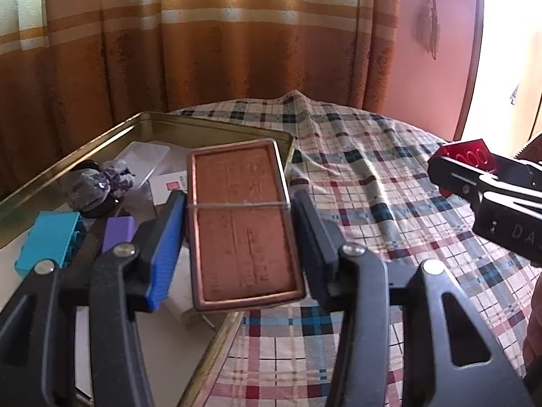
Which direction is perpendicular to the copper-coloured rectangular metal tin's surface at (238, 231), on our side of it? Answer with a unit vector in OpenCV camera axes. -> (0.02, -0.43, -0.90)
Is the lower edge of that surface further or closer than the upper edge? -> closer
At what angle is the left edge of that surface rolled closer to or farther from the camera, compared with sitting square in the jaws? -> farther by 6 degrees
